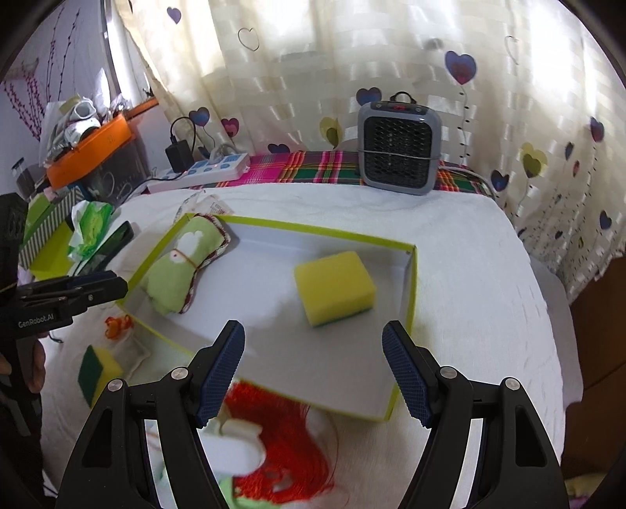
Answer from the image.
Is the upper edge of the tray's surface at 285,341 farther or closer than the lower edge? Farther
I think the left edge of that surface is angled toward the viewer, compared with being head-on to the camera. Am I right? No
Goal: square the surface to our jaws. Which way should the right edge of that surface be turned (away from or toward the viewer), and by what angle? Turn it away from the viewer by 6 degrees
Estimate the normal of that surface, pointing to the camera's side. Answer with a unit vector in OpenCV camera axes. [-0.10, -0.67, -0.74]
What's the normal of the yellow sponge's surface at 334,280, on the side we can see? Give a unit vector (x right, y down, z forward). [-0.10, -0.63, -0.77]
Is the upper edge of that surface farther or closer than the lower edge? Farther
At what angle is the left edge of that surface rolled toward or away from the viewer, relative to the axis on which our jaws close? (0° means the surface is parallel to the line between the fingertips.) Away by 6 degrees
